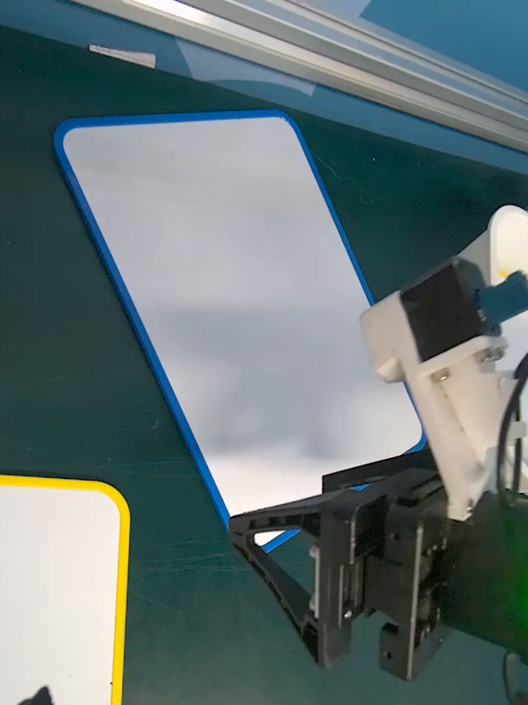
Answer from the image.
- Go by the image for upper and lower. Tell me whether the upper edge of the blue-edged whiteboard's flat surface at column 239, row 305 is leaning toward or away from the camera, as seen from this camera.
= Away.
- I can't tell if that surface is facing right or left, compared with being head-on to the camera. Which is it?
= Right.
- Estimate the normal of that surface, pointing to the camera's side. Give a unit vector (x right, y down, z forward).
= [0.44, -0.33, -0.84]
